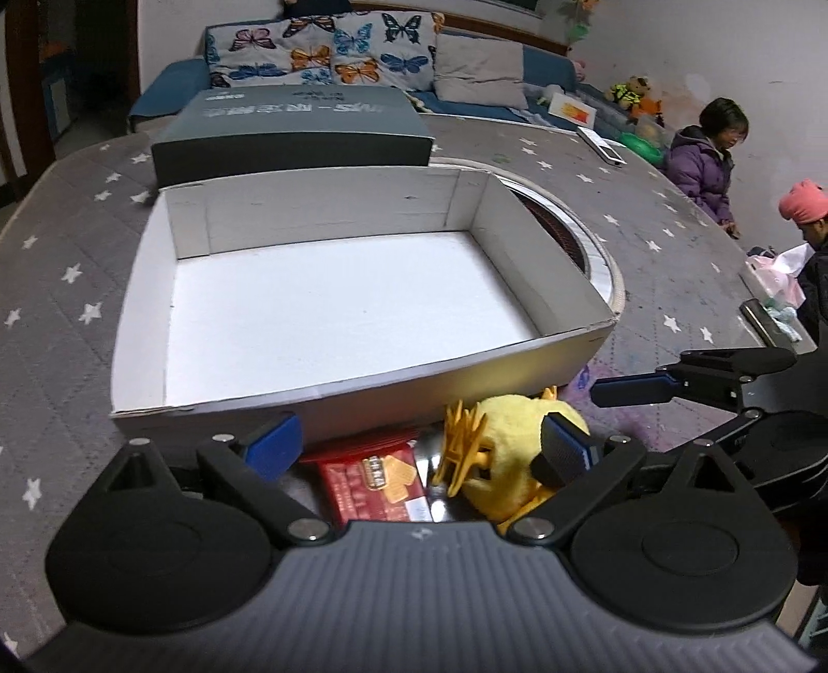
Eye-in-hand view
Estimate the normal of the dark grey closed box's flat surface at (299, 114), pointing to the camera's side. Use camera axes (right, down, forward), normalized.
[0.17, -0.64, -0.75]
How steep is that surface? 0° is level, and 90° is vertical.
1 deg.
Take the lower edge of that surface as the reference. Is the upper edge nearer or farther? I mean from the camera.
Farther.
